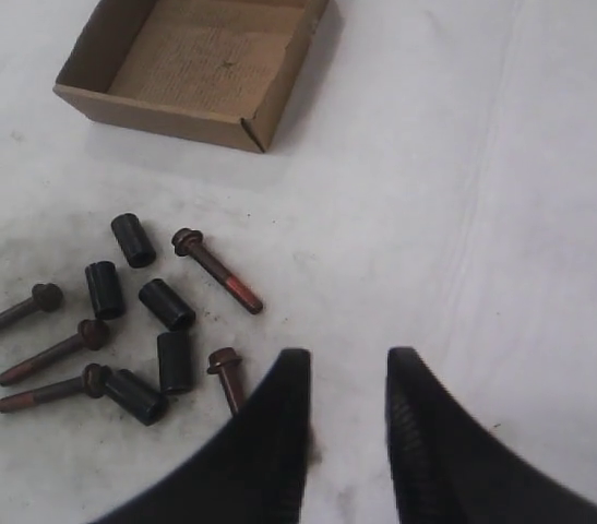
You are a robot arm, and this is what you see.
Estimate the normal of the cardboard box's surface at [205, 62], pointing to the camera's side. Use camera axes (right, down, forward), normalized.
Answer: (-0.27, -0.35, -0.90)
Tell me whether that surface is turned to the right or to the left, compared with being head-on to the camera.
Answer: Left
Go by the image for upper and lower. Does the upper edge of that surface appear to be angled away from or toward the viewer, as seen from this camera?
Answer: Away
